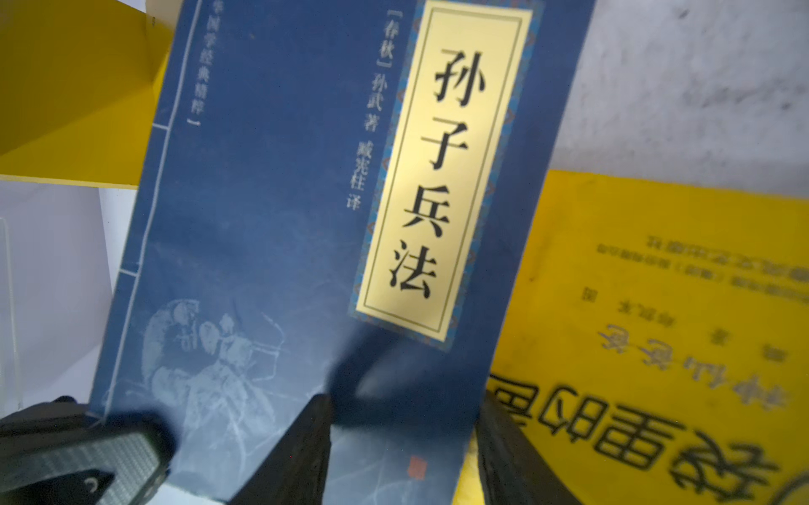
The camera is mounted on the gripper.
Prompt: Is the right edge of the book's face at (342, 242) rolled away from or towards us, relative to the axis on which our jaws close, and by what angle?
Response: 11° towards us

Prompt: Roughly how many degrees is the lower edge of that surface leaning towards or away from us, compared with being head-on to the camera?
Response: 2° away from us

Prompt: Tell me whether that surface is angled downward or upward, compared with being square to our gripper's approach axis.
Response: Upward

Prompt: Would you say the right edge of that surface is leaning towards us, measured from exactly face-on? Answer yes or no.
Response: Yes

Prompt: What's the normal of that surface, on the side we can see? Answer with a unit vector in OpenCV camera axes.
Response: (-0.16, 0.06, -0.98)

